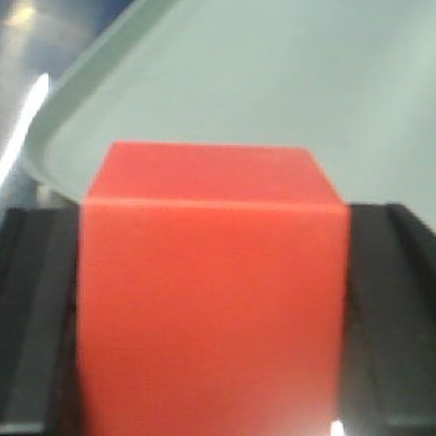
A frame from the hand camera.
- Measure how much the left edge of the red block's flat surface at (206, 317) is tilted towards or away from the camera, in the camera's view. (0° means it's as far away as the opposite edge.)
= Towards by 5 deg
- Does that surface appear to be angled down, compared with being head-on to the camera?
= Yes
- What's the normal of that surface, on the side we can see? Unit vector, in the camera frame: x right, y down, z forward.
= [0.10, 0.40, -0.91]
